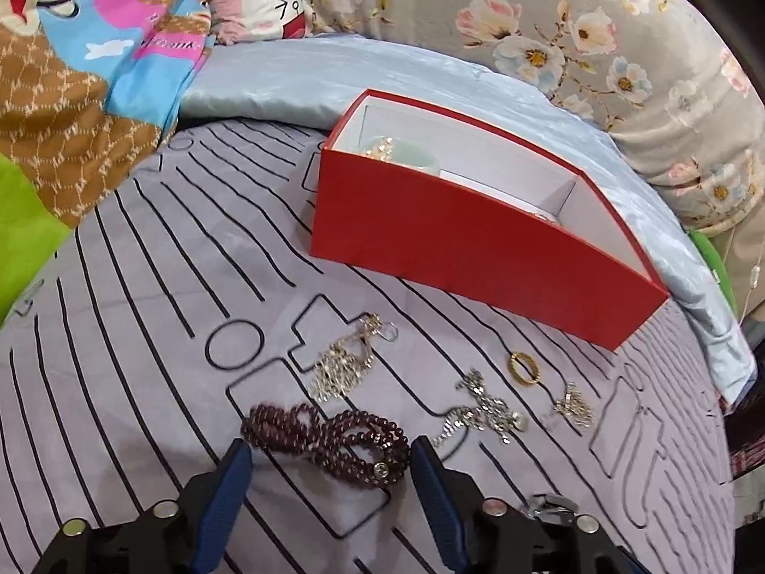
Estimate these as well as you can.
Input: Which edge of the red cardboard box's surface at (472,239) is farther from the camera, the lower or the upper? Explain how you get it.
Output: Normal (right, down, forward): (-0.11, 0.69, -0.71)
Result: lower
